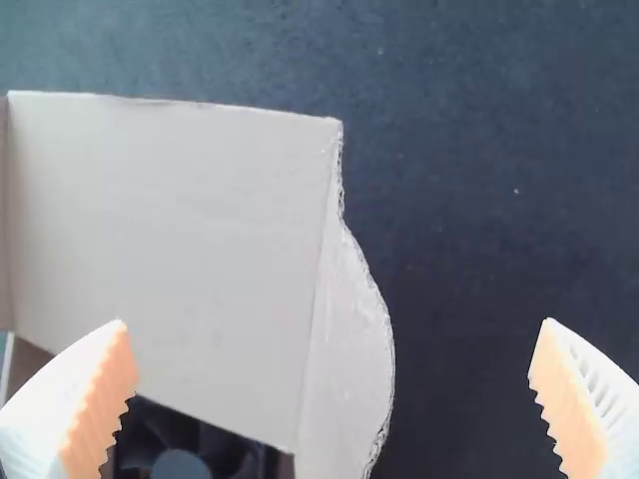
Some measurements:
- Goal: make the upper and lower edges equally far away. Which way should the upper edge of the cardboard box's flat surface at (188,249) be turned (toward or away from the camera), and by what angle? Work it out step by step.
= Normal (right, down, forward): x=-0.31, y=0.16, z=-0.94
Result: Turn it away from the camera by 12°.
